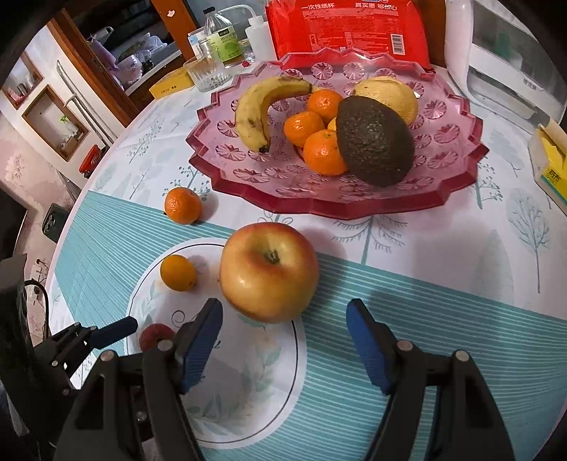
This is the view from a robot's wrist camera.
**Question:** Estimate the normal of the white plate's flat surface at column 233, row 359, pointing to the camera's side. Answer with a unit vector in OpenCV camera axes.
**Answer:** x=-0.23, y=-0.44, z=-0.87

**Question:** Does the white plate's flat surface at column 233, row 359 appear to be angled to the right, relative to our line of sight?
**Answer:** No.

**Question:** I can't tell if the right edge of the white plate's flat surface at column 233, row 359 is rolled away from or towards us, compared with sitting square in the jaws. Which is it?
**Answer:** Towards us.

